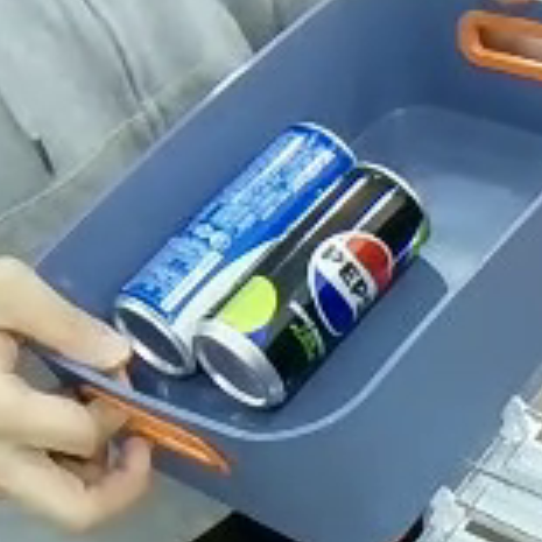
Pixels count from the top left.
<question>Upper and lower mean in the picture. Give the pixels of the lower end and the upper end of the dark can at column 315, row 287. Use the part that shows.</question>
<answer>column 224, row 390 and column 408, row 186</answer>
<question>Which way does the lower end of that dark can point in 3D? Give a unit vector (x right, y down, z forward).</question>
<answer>[-0.60, 0.66, -0.46]</answer>
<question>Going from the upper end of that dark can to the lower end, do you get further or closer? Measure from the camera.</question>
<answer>Closer.</answer>
